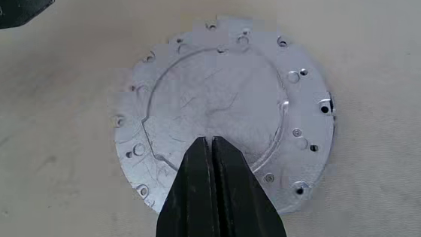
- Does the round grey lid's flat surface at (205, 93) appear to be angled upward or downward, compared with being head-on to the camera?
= Up.
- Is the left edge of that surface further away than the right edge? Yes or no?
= Yes.
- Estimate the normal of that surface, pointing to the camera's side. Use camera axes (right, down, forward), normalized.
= [-0.18, -0.35, -0.92]
